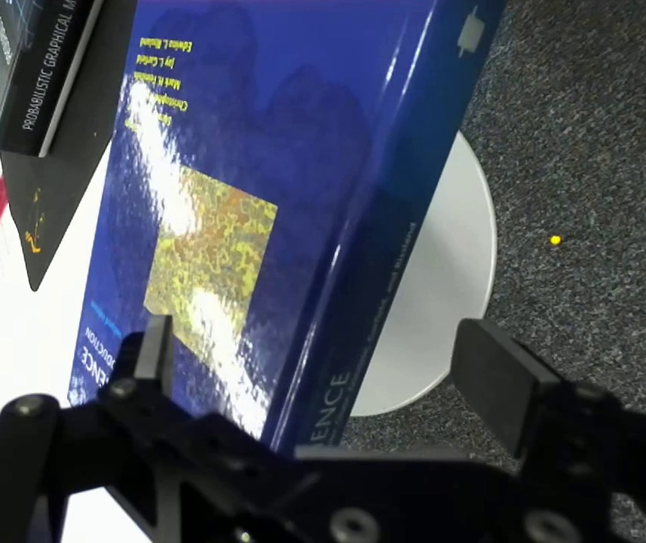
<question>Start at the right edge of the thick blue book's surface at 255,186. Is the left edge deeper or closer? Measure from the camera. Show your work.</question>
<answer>Normal (right, down, forward): x=-0.64, y=-0.02, z=-0.77
Result: Deeper.</answer>
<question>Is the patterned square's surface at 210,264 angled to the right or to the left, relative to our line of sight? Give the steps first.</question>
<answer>Normal (right, down, forward): x=-0.65, y=-0.02, z=-0.76
Result: Left.</answer>
